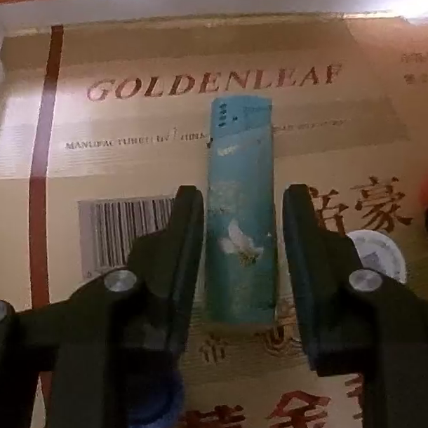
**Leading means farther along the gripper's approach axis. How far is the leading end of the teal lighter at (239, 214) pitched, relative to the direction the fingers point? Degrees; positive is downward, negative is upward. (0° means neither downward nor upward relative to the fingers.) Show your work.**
Ends: upper (238, 95); lower (240, 331)
Axis, lower to upper (right, down, forward): (0.02, -0.95, 0.32)
Fingers: (0.06, -0.53, 0.84)
Result: -39

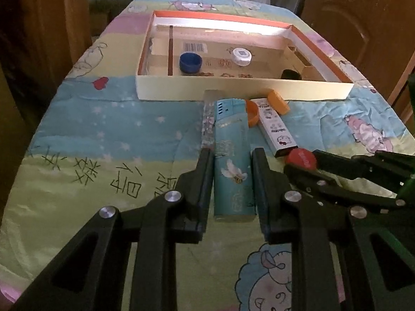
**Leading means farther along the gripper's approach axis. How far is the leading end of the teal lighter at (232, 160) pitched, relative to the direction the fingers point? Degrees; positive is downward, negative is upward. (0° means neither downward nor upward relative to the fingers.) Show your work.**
Ends: upper (228, 99); lower (237, 221)
Axis, lower to upper (right, down, forward): (0.00, -0.89, 0.45)
Fingers: (0.10, -0.51, 0.86)
Result: -33

